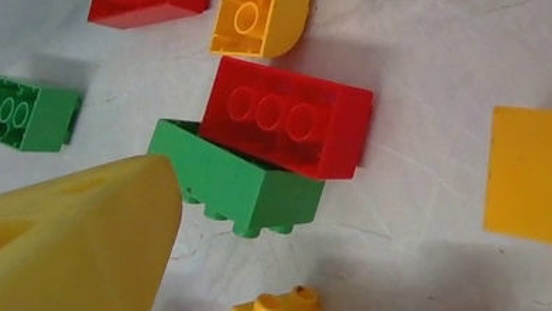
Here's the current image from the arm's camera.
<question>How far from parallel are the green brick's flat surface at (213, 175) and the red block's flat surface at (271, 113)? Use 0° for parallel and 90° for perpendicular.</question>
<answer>4 deg</answer>
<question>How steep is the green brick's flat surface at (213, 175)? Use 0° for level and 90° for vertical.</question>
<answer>2 deg</answer>
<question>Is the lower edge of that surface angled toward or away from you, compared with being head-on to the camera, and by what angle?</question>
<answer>Toward me by 2 deg</answer>
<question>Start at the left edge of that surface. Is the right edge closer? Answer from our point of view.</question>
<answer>Yes</answer>
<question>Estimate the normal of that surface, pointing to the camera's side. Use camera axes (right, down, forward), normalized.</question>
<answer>x=-0.71, y=-0.03, z=-0.71</answer>
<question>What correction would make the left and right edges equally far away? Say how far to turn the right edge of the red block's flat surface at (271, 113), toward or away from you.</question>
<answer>Turn it away from me by 42 deg</answer>
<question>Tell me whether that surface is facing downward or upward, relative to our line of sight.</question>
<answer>Upward</answer>
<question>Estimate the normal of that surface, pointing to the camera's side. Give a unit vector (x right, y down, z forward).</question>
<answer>x=-0.66, y=-0.07, z=-0.75</answer>
